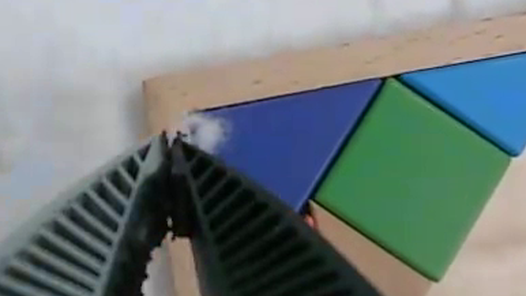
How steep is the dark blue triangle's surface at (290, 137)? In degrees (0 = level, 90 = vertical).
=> 2 degrees
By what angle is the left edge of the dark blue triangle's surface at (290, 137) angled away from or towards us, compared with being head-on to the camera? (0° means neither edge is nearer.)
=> Towards by 8 degrees
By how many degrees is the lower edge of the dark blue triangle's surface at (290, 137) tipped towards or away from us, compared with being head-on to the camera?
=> Towards by 1 degree
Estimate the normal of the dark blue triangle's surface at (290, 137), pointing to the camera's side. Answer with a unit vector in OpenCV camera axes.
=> [0.10, 0.00, -1.00]
